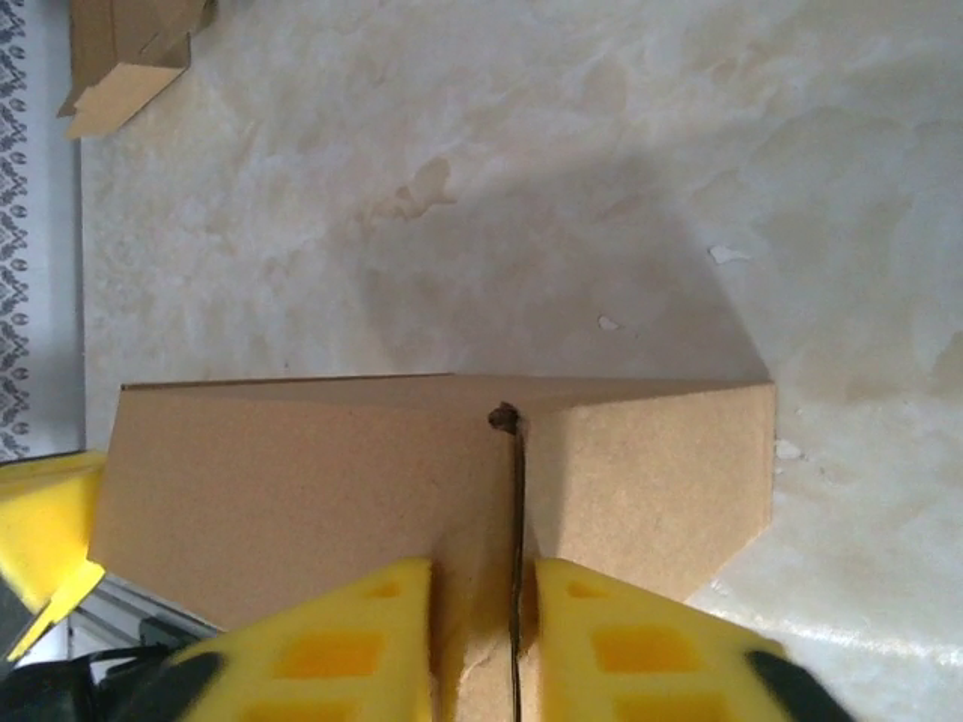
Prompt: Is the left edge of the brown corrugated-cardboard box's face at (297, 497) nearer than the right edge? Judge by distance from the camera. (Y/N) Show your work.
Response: Normal (right, down, forward): [-0.62, -0.14, -0.77]
Result: N

